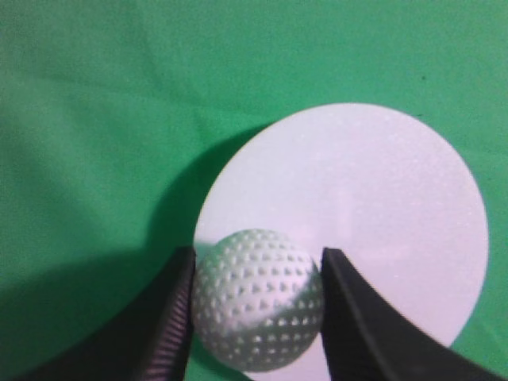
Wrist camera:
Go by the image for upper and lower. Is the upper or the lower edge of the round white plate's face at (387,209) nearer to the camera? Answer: The upper edge
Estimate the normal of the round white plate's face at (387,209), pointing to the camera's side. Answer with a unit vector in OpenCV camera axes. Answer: x=0.03, y=0.12, z=-0.99
